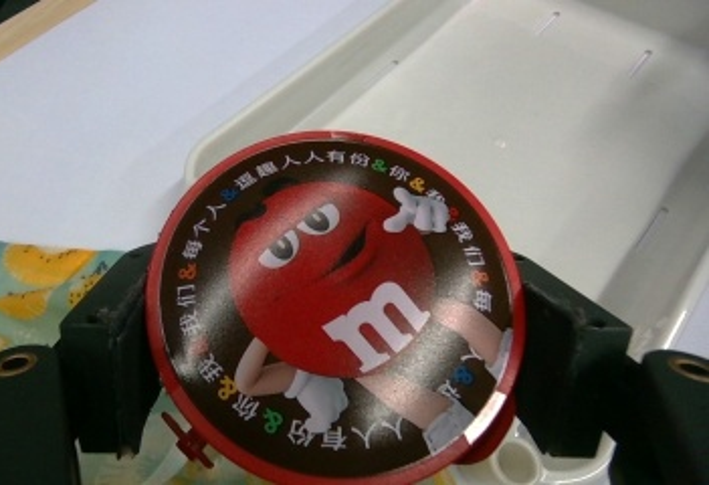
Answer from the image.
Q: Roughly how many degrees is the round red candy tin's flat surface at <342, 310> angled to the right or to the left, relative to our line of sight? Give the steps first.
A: Normal (right, down, forward): [0.17, -0.40, -0.90]
Result: Right by 9°.
